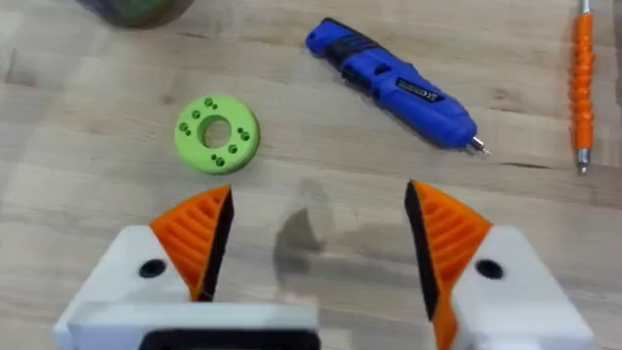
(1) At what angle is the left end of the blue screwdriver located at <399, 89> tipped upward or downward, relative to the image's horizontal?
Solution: 36° up
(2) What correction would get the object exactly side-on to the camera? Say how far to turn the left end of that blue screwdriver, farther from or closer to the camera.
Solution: turn it 9° closer to the camera
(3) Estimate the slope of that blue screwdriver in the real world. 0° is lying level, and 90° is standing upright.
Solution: 3°
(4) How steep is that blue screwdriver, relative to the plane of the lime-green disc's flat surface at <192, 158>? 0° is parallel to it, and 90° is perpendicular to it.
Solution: 3°
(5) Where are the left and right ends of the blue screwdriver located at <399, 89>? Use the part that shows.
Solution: <313, 26> and <488, 155>
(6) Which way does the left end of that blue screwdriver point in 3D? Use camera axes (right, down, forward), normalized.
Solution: (-0.75, -0.63, 0.19)
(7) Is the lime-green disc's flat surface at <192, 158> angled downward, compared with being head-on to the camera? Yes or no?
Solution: no
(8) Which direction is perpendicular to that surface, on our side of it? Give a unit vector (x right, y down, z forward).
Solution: (-0.04, -0.16, -0.99)
